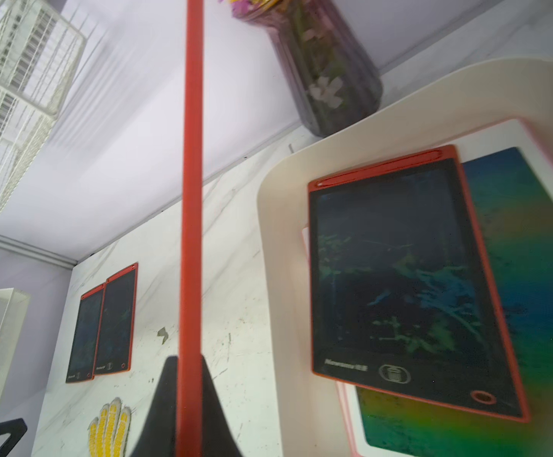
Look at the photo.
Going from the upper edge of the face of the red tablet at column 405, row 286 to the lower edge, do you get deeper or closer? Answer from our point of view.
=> Closer
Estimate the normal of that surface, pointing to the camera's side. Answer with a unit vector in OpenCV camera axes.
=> [-0.43, -0.37, -0.82]
